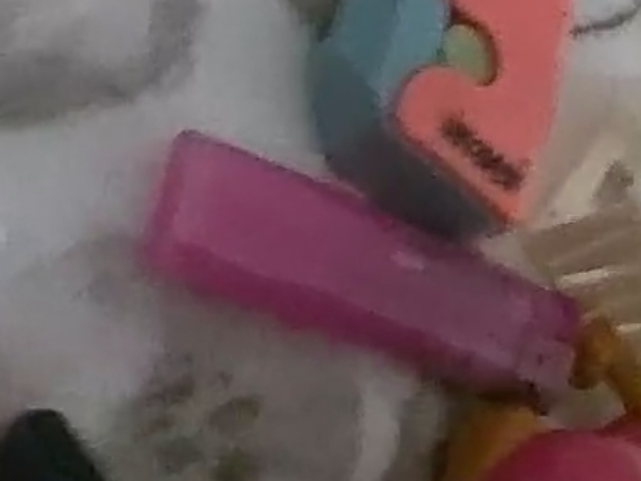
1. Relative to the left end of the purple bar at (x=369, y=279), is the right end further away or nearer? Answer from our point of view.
further away
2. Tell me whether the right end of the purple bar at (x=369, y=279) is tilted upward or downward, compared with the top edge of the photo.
down
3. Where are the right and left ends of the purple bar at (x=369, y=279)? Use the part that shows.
(x=574, y=370) and (x=156, y=192)
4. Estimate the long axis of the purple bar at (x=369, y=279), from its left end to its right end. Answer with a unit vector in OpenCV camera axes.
(0.83, 0.33, 0.45)
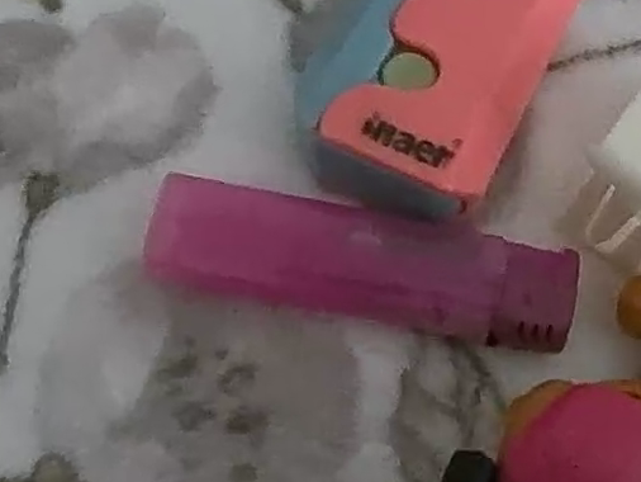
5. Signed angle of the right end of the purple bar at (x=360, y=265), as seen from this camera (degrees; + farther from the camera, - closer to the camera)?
-3
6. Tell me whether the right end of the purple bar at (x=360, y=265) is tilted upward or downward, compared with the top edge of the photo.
down
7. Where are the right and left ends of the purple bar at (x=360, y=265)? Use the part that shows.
(x=573, y=310) and (x=149, y=218)
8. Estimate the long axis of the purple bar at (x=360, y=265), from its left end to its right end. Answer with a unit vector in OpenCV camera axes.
(0.97, 0.21, -0.11)
